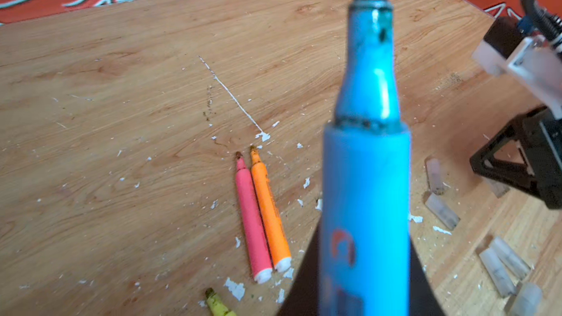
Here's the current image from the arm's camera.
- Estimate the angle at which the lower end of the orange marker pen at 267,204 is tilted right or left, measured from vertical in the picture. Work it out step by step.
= Ends: lower 285,271; upper 252,145
Result: Right by 15°
